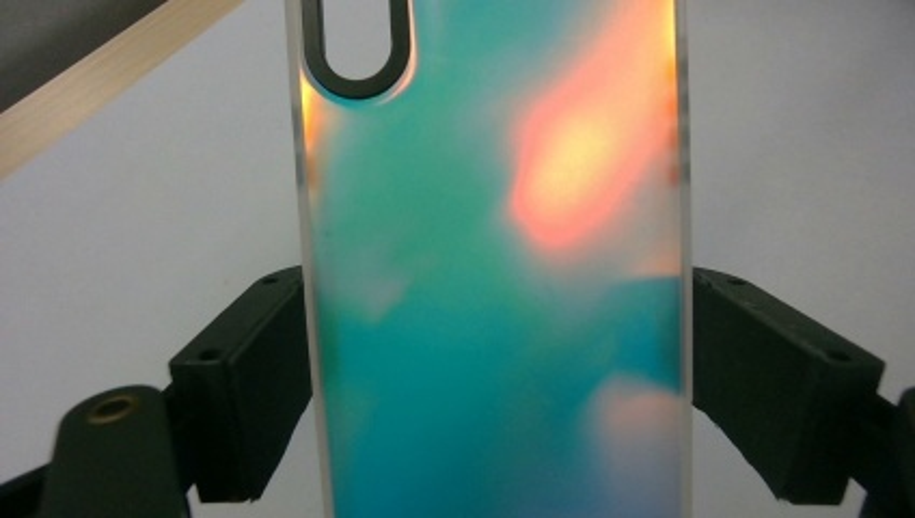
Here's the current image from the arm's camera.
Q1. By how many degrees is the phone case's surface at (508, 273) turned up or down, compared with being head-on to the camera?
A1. down by 7 degrees

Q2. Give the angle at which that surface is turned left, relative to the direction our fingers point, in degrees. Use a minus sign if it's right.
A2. 0

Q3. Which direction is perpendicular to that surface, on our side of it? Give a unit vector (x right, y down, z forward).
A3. [0.00, 0.08, -1.00]

